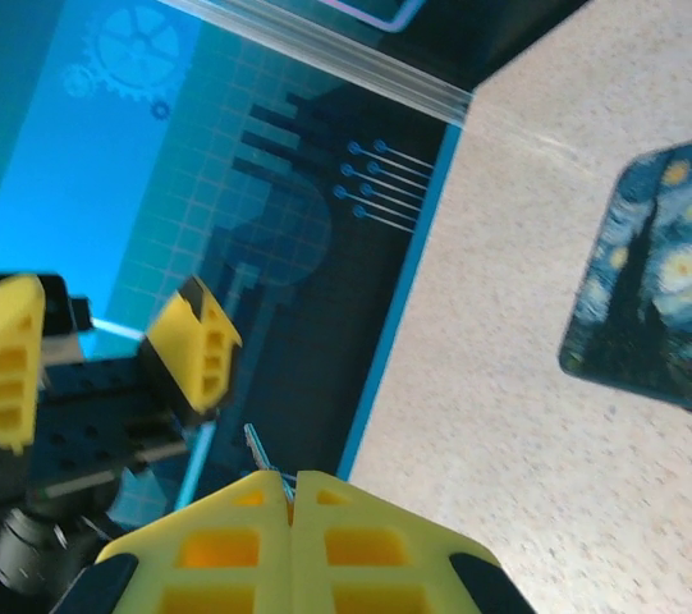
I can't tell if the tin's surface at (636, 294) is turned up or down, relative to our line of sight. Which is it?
Up
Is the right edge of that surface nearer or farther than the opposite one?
Nearer
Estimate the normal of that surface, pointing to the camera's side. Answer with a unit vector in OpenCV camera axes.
x=-0.91, y=-0.31, z=-0.27
